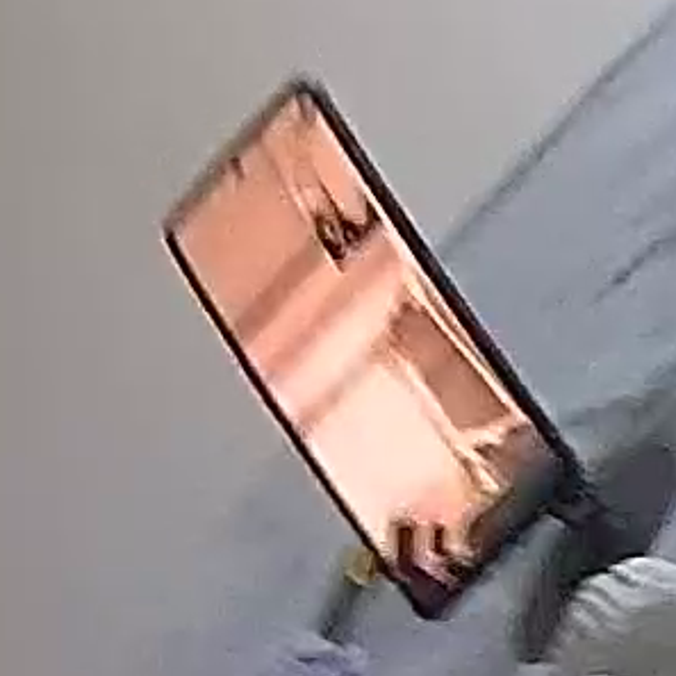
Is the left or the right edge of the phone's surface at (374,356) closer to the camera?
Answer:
right
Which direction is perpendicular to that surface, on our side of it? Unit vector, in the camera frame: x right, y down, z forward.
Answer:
(-0.45, 0.06, -0.89)
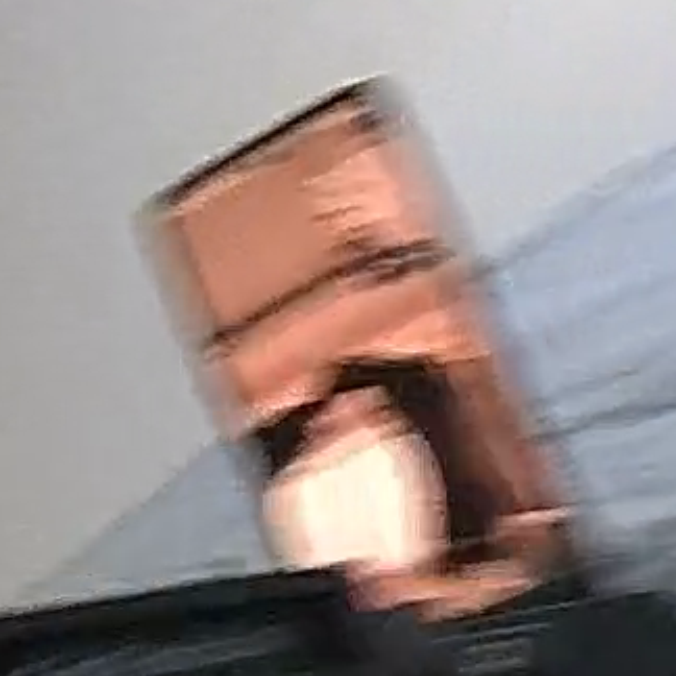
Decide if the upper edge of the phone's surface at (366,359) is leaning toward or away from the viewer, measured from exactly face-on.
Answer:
away
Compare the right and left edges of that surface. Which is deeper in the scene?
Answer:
left
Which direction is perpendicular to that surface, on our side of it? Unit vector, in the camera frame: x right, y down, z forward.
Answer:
(-0.30, -0.16, -0.94)
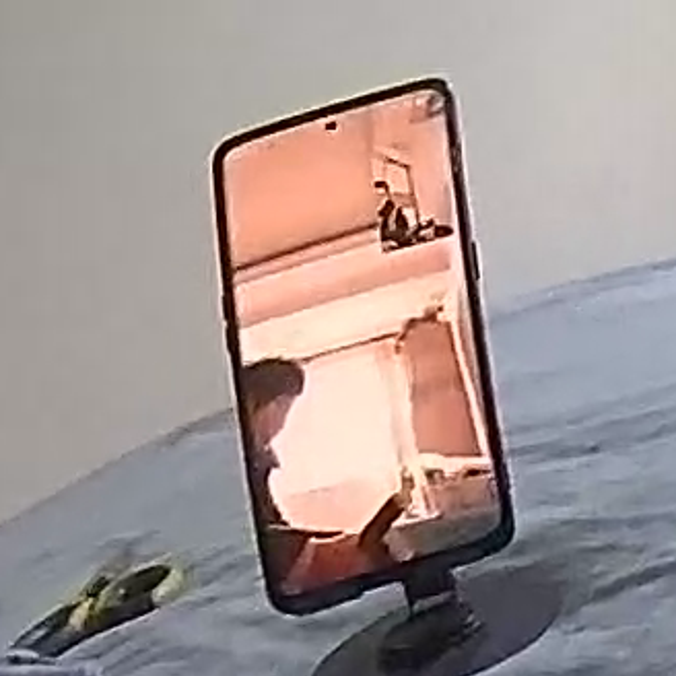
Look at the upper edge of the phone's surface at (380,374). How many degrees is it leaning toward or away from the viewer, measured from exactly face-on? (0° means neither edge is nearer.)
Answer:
15 deg away
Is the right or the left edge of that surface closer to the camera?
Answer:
right
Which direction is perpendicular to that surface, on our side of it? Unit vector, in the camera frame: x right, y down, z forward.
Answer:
(-0.18, -0.27, -0.94)
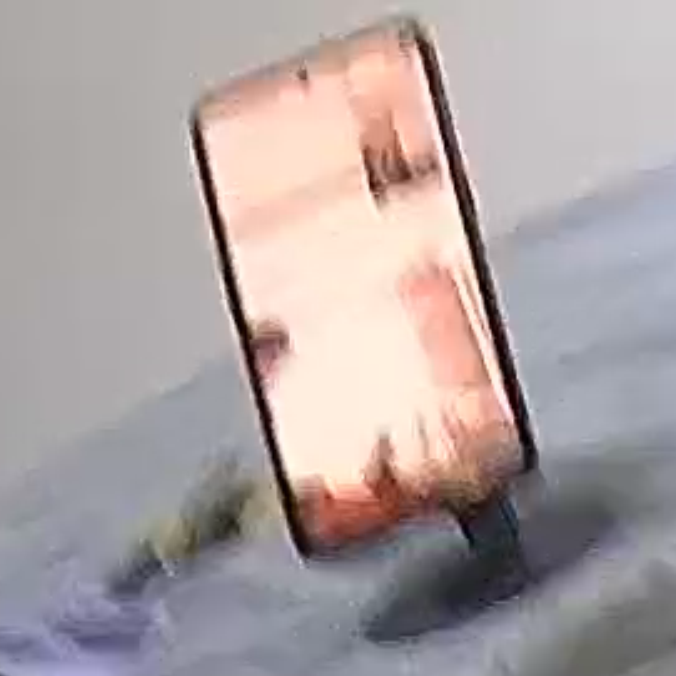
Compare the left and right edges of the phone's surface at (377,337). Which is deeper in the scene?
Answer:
left
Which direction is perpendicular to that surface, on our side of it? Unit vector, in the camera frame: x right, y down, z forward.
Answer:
(-0.34, -0.17, -0.92)
